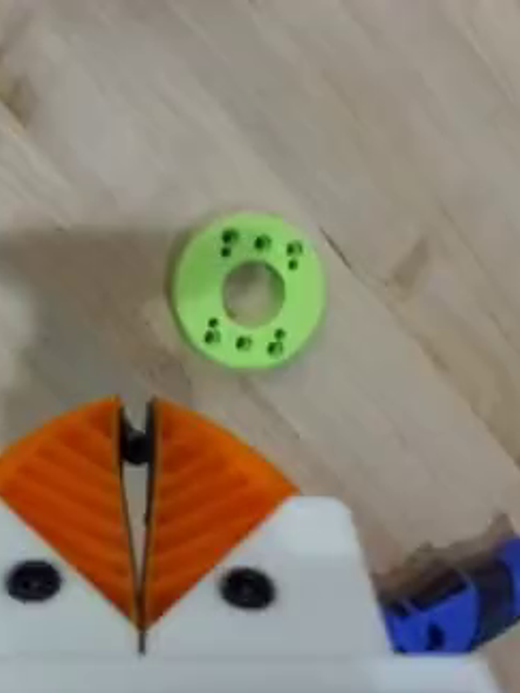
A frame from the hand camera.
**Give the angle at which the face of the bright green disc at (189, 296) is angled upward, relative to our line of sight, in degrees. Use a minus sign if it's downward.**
-3

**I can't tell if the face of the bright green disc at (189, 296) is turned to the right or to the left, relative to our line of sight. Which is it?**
right

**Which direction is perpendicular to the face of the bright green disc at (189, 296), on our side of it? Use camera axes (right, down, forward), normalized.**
[0.30, 0.12, -0.95]

